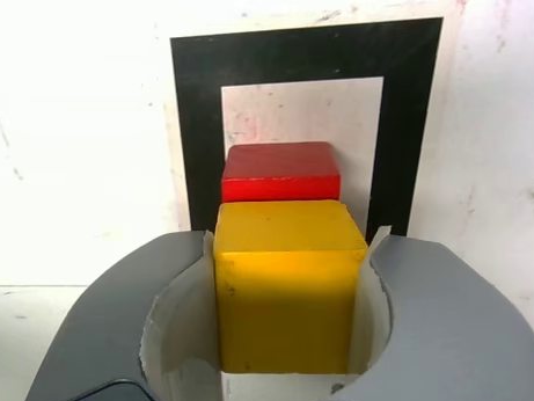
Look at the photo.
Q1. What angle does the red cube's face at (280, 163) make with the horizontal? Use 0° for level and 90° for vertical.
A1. 87°

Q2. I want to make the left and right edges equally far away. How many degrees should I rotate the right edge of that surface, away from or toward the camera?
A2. turn it 1° toward the camera

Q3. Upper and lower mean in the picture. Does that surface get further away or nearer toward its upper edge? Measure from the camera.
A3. further away

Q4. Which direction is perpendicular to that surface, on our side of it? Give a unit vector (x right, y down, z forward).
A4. x=0.00, y=-0.94, z=-0.33

